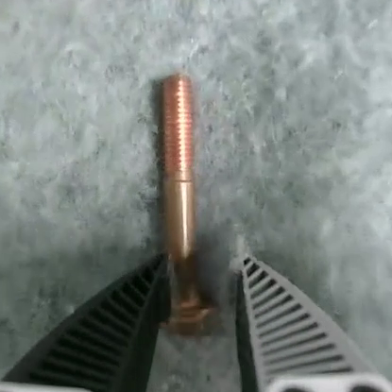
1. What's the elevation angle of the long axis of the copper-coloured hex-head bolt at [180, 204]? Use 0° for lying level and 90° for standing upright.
2 degrees
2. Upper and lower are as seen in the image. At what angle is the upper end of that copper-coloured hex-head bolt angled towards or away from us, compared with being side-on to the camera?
6 degrees towards
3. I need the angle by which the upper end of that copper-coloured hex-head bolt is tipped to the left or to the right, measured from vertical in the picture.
3 degrees left
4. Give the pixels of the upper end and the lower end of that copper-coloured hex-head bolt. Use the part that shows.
[174, 75] and [186, 334]
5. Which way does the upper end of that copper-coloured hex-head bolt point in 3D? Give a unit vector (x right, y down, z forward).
[-0.04, -1.00, -0.08]
